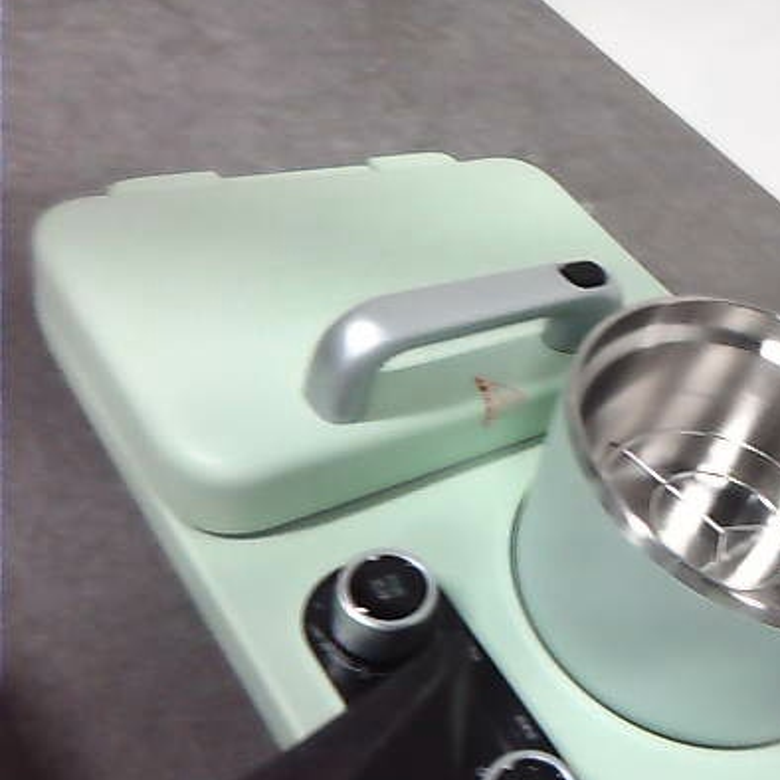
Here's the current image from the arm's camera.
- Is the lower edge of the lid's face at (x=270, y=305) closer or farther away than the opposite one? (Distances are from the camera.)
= closer
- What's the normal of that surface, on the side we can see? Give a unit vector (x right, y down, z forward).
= [0.13, -0.70, -0.70]
